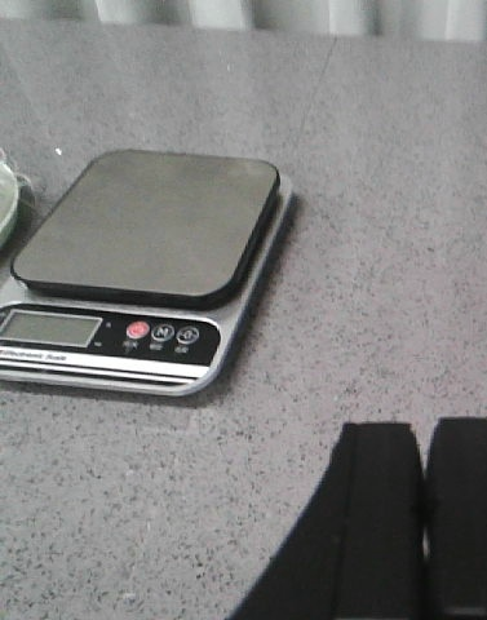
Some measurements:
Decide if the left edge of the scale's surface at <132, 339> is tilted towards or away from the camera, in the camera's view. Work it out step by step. Normal (right, down, forward): x=-0.19, y=-0.60, z=-0.77
Result: Away from the camera.
